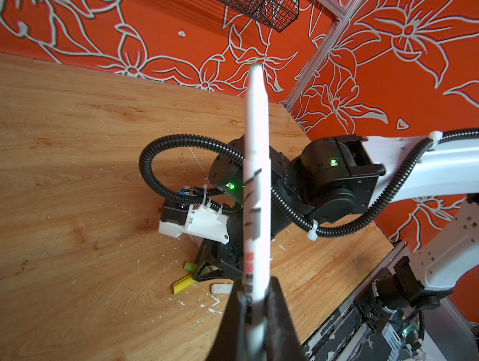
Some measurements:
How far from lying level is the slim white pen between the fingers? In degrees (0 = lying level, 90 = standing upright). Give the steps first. Ends: upper <256, 63>; lower <256, 357>
Axis, lower to upper (right, down, forward): [0.00, -1.00, -0.02]
Up: [0.41, -0.61, -0.68]
Result: 38 degrees
